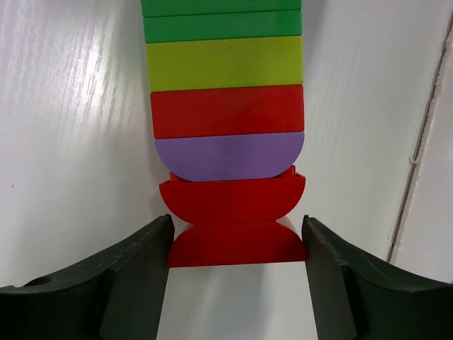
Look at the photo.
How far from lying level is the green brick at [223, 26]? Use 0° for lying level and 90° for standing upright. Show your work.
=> Ends: right [301, 23]; left [143, 30]
Axis, left to right (right, down, forward): x=1.00, y=-0.05, z=-0.05
Up: x=0.32, y=0.06, z=-0.94
Result: 22°.
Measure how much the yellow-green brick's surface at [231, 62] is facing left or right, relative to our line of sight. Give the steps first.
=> Normal (right, down, forward): x=-0.05, y=0.12, z=-0.99
Result: 2° left.
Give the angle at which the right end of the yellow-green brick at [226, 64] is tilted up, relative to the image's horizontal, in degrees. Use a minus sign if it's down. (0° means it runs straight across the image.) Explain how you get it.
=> Ends: right [302, 62]; left [147, 67]
Result: 2
